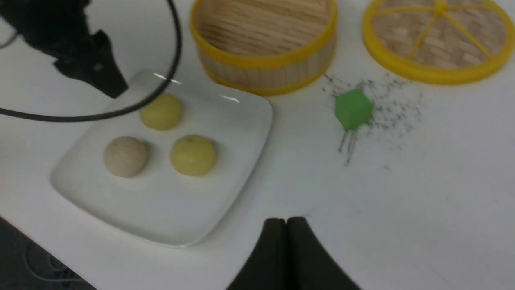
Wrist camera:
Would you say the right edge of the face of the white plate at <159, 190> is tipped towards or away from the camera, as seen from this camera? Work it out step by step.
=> Normal (right, down, forward): x=-0.13, y=-0.57, z=-0.81
Result: Towards the camera
